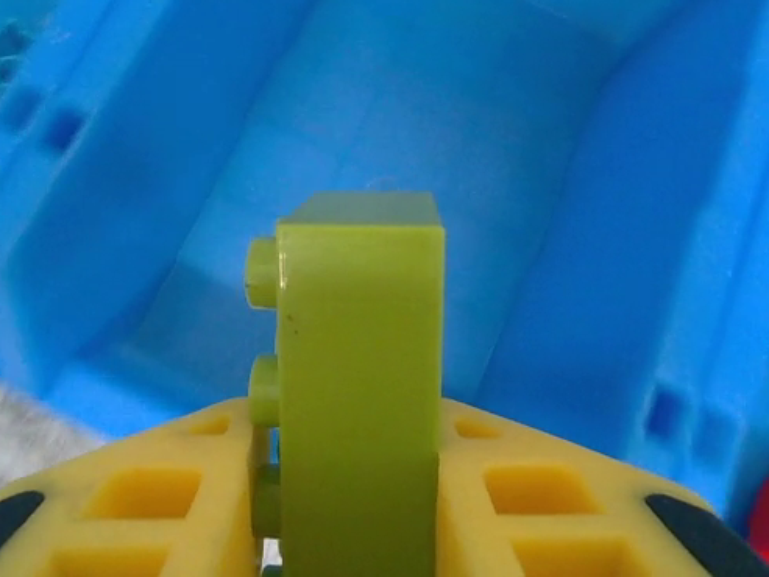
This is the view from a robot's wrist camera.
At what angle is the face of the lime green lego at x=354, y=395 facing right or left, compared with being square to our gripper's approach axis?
Right by 1 degree.
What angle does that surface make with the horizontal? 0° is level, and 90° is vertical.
19 degrees.
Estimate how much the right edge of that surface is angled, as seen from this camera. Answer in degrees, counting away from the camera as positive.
2
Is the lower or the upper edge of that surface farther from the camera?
Lower.
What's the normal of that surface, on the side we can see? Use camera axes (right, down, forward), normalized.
(0.09, 0.26, -0.96)
